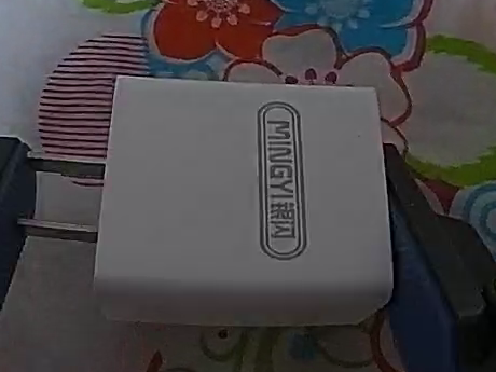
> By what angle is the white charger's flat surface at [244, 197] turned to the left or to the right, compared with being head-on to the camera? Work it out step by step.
Normal (right, down, forward): (0.10, -0.34, -0.93)
Result: Right by 6 degrees.
